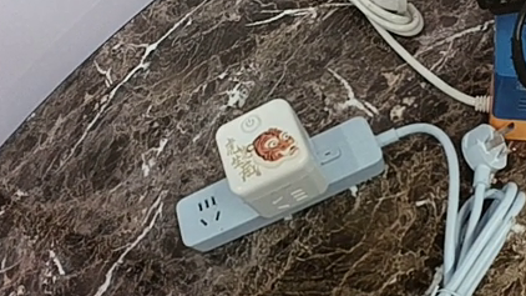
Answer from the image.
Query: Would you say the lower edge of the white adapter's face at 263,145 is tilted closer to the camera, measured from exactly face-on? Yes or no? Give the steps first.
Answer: Normal (right, down, forward): (-0.36, -0.42, -0.83)
Result: yes
